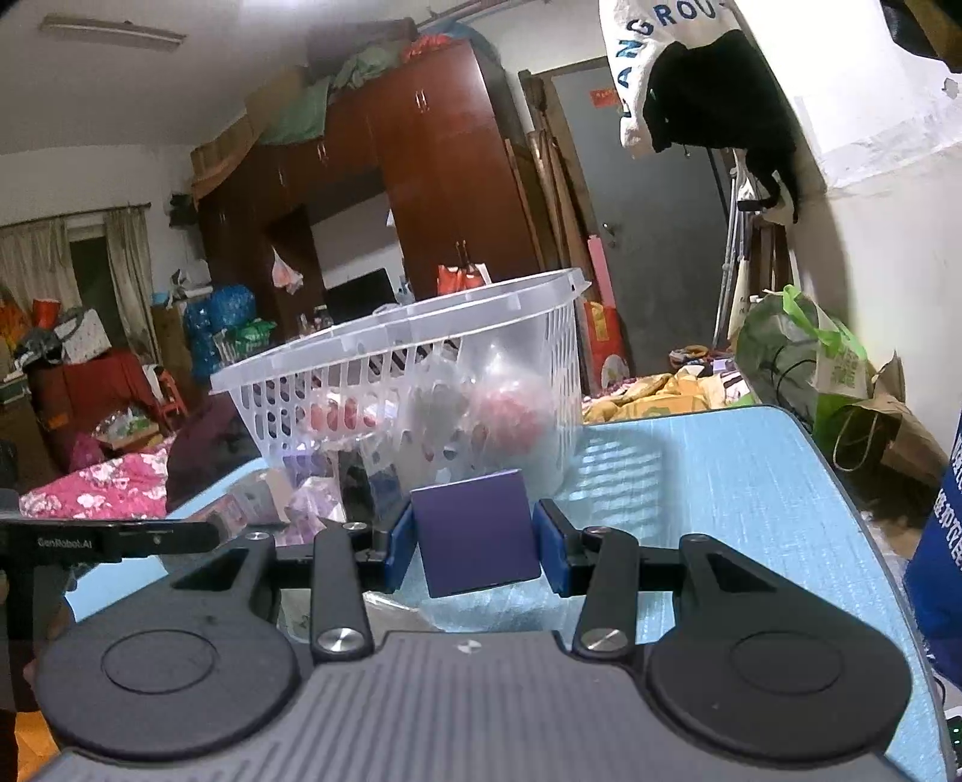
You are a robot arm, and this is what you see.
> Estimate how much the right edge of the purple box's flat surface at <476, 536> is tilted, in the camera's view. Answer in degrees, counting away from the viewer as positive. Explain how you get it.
Normal (right, down, forward): (-0.03, -0.24, -0.97)
Result: -2
